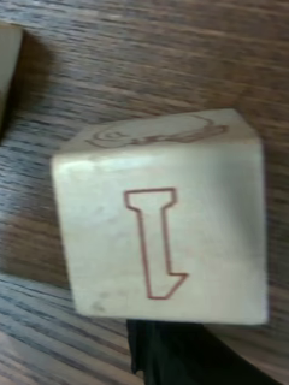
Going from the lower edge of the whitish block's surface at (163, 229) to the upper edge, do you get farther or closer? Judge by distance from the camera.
Closer
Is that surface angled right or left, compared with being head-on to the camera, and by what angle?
Left by 3°
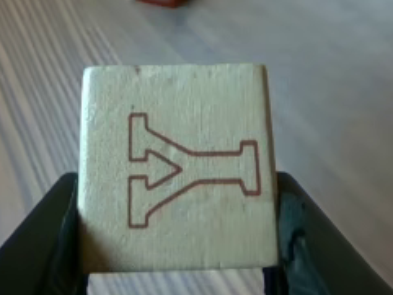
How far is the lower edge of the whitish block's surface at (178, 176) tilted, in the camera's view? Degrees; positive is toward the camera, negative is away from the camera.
2
